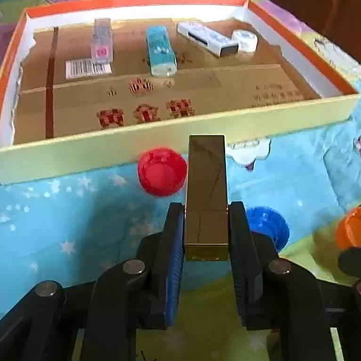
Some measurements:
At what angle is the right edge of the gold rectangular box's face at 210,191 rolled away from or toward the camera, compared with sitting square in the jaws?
Toward the camera by 1 degree.

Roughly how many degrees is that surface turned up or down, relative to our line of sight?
Up by 33 degrees.

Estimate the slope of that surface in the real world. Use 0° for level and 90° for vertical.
10 degrees.

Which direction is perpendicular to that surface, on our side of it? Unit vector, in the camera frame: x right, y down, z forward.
(-0.08, -0.57, -0.81)

